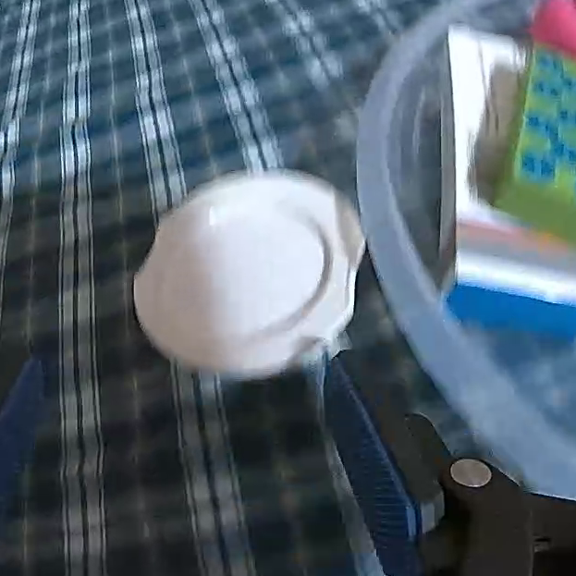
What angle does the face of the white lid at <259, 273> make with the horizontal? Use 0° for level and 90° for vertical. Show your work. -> Normal (right, down, forward): x=-0.10, y=-0.48, z=-0.87
Up: x=-0.16, y=-0.53, z=-0.83
Result: 5°.
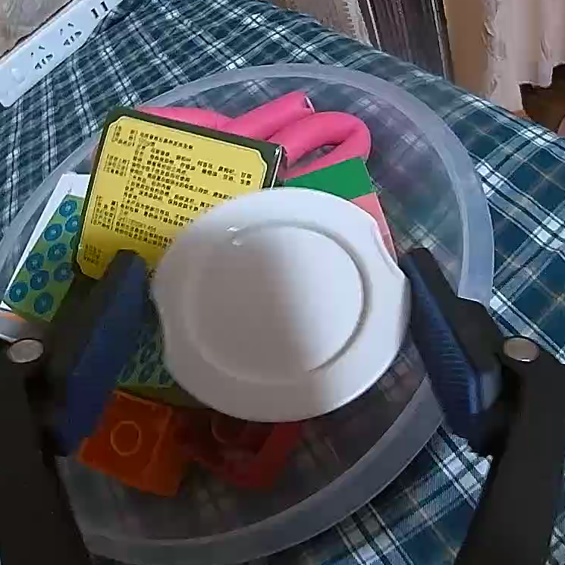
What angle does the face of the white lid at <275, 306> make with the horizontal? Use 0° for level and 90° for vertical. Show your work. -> Normal (right, down, forward): x=-0.06, y=-0.28, z=-0.96
Up: x=-0.34, y=-0.47, z=-0.81
Result: 21°.
